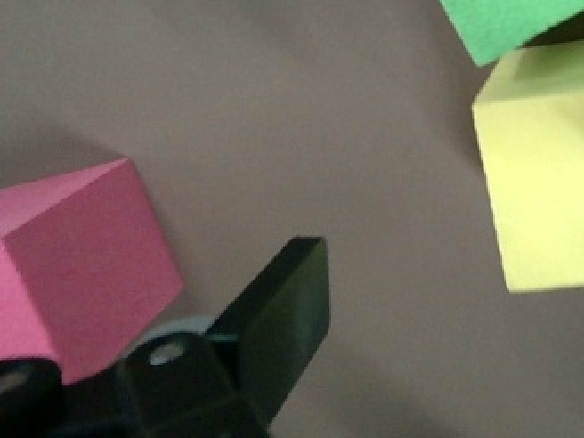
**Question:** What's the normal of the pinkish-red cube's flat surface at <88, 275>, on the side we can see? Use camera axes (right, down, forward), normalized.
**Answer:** [0.84, -0.16, -0.52]

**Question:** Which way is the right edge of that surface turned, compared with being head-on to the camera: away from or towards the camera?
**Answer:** Away.

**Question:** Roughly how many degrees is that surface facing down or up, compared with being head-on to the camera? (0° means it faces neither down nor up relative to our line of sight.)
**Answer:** 9° up.

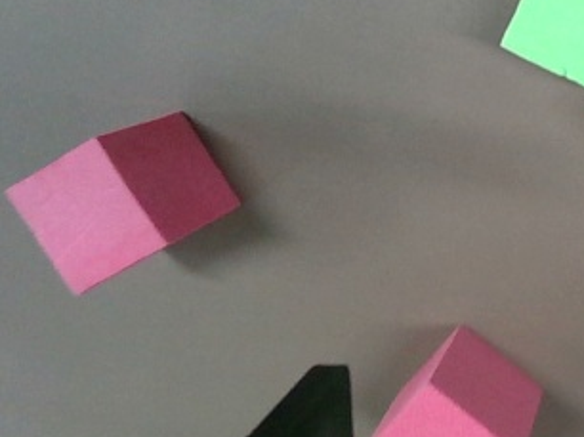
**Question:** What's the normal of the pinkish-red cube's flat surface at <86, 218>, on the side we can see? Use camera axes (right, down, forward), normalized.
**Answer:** [-0.48, 0.33, -0.81]

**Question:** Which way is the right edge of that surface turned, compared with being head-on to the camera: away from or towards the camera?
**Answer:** Towards.

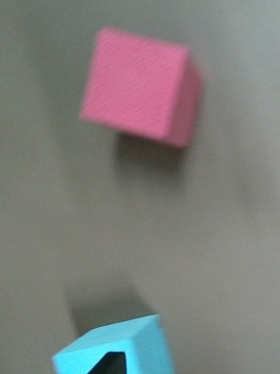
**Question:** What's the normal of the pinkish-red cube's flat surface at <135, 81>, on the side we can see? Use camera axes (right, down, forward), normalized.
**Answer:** [-0.35, -0.01, -0.94]

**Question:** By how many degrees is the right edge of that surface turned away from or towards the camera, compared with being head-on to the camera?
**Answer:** 21° towards.

